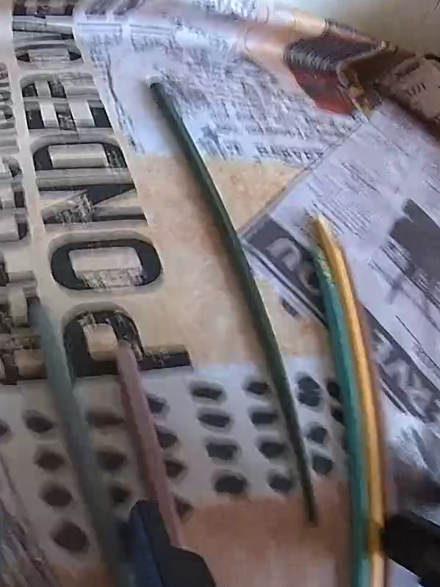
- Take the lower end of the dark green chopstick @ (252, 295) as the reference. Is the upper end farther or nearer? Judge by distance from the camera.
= farther
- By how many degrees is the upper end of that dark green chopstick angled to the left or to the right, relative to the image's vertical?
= left by 20°
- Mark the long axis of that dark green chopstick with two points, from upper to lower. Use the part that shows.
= (153, 81) and (314, 523)
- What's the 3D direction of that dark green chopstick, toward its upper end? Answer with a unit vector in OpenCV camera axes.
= x=-0.27, y=-0.84, z=0.47
